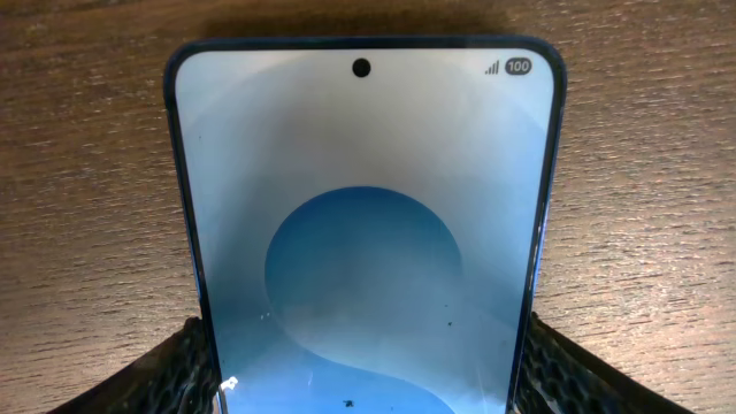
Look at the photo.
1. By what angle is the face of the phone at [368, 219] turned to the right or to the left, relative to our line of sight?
0°.
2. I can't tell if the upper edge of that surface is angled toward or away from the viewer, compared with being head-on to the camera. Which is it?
Toward.
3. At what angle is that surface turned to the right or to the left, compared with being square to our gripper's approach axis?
0°.
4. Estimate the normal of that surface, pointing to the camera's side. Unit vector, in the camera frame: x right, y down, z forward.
(-0.01, 0.34, -0.94)
